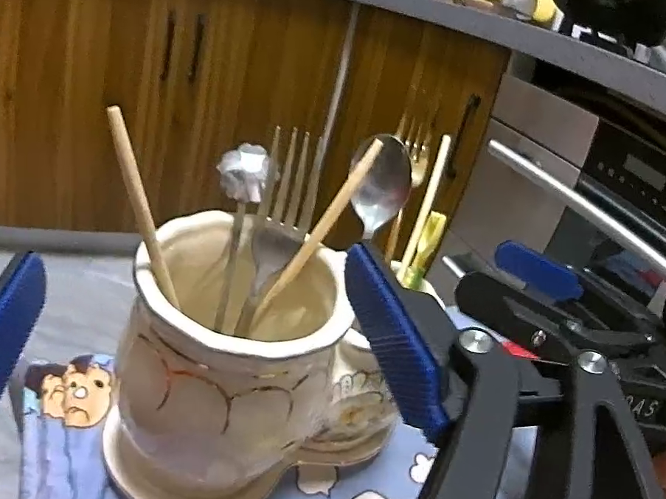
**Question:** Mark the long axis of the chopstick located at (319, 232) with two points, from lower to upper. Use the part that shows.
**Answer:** (252, 321) and (380, 140)

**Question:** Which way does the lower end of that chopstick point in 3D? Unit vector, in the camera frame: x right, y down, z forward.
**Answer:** [-0.57, 0.80, 0.15]

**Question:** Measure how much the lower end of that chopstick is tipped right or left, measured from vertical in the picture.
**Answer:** 35° left

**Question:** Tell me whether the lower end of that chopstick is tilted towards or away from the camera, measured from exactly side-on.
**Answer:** away from the camera

